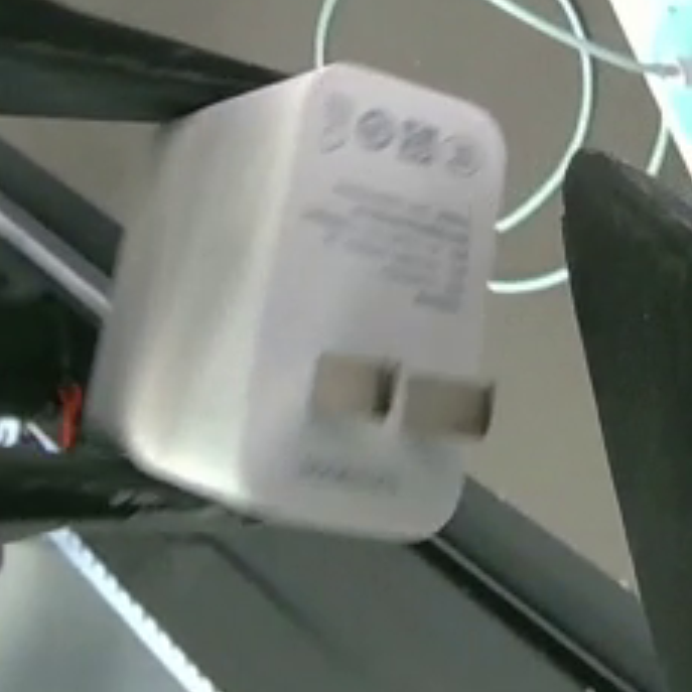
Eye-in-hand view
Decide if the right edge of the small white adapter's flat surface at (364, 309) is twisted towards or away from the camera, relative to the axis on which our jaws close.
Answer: Away from the camera
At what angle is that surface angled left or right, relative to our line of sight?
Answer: Right by 25°
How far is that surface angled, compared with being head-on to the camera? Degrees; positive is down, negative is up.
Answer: 2
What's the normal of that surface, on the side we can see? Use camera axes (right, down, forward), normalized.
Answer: (0.40, 0.05, -0.91)
